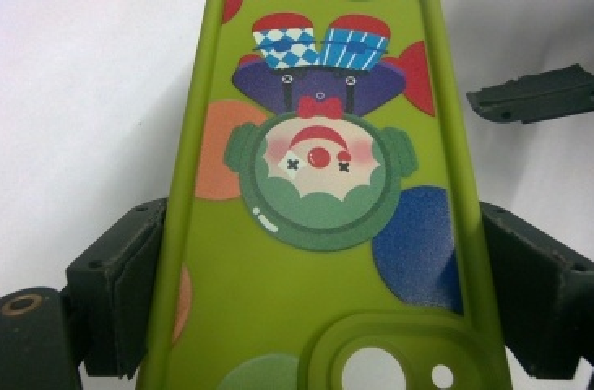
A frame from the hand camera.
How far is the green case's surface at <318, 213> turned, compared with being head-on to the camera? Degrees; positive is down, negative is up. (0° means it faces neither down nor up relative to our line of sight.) -19
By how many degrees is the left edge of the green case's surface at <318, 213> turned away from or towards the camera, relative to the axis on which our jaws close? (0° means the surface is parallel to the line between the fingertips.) 2 degrees away.
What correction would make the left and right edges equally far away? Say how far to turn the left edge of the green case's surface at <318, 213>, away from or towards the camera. Turn it 4 degrees away from the camera.
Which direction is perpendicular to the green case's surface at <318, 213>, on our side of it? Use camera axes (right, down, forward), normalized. (0.01, -0.38, -0.92)
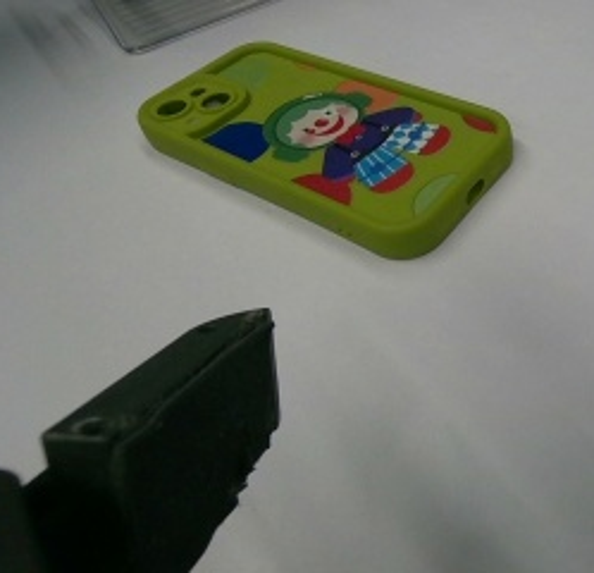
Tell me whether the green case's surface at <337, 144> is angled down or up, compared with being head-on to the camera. Up.
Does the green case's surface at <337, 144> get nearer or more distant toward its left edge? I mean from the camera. More distant.
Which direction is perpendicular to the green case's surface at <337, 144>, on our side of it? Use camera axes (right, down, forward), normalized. (-0.31, -0.61, -0.73)
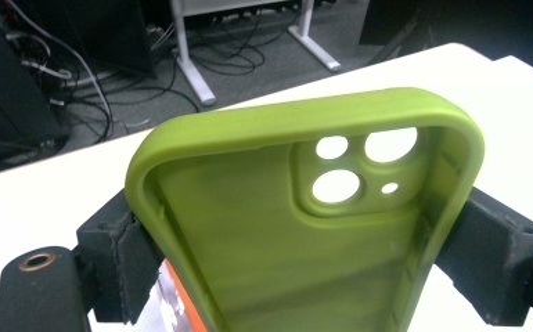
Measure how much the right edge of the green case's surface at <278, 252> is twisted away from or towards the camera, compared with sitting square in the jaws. 3 degrees away.
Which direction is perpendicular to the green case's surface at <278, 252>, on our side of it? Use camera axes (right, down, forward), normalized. (0.05, 0.54, -0.84)
